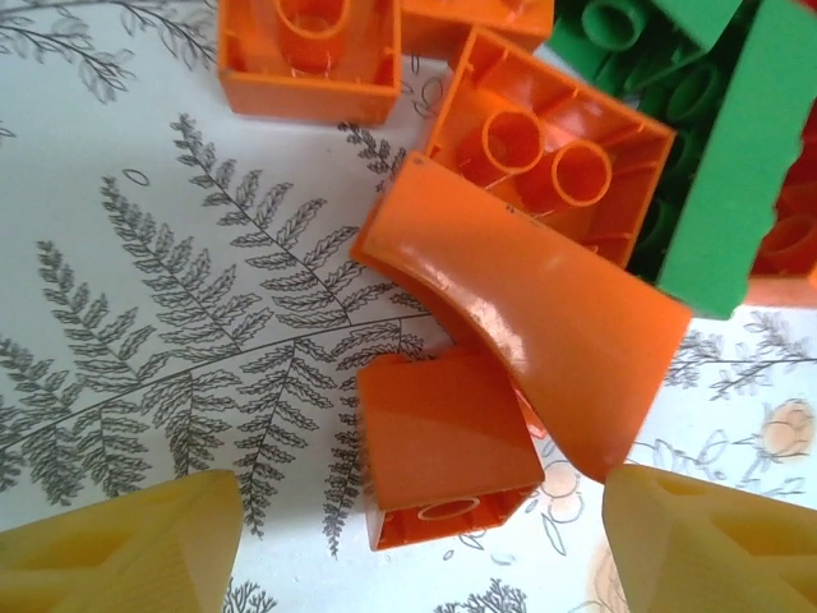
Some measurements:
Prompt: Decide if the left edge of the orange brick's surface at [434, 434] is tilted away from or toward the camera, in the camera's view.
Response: Toward.

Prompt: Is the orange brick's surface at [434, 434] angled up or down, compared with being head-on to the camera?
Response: Up.

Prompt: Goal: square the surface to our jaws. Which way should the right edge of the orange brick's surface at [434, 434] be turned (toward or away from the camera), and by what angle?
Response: Turn it 7° toward the camera.

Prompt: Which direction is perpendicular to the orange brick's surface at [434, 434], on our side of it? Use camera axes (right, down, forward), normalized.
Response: x=0.09, y=-0.59, z=-0.80

